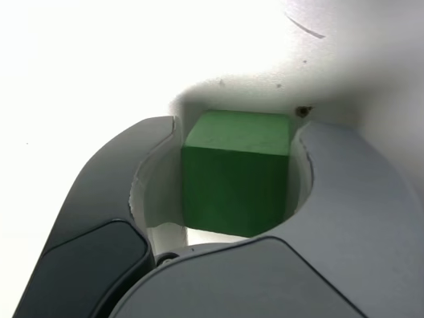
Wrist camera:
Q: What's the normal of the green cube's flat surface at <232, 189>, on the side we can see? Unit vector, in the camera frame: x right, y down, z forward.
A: [-0.17, 0.35, -0.92]
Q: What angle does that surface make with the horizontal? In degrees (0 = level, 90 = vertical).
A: 8°
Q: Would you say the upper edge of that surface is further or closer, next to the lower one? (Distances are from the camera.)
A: closer
